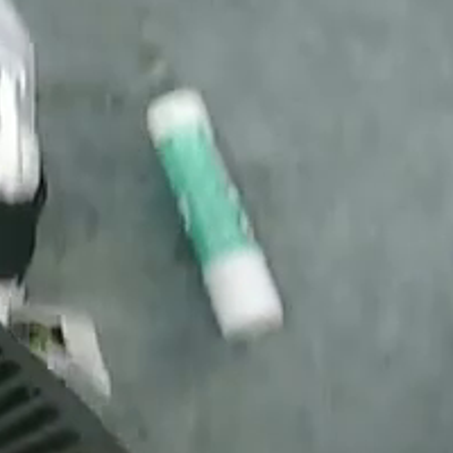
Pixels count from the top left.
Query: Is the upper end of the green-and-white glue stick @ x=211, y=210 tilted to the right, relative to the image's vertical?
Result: No.
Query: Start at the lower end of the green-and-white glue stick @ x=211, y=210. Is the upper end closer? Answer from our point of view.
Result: No.
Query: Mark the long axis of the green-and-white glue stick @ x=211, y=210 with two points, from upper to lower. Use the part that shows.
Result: x=164, y=94 and x=261, y=333
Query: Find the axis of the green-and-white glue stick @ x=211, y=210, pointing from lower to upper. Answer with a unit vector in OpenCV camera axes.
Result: (-0.33, -0.88, 0.33)
